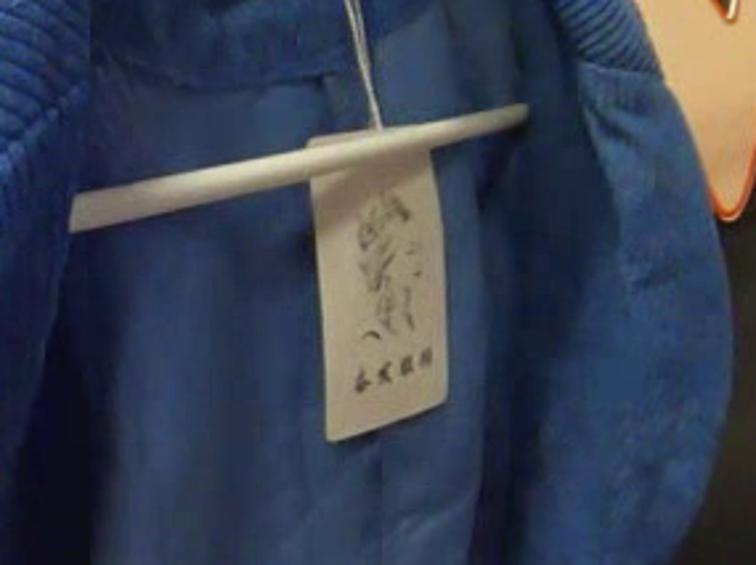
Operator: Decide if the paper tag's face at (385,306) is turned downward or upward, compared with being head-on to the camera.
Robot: downward
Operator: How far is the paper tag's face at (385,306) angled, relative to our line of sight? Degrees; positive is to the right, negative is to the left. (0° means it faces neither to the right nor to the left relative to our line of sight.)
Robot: 38
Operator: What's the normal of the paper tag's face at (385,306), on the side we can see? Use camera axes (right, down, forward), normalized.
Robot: x=0.60, y=0.12, z=-0.79
